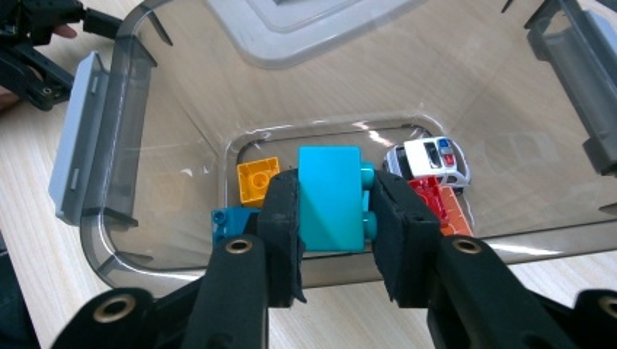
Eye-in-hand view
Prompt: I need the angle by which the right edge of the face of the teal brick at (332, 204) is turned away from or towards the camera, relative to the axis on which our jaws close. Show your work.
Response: Normal (right, down, forward): x=-0.06, y=-0.32, z=-0.95
Line between the fingertips: x=1.00, y=0.01, z=0.01
Result: 4° towards.

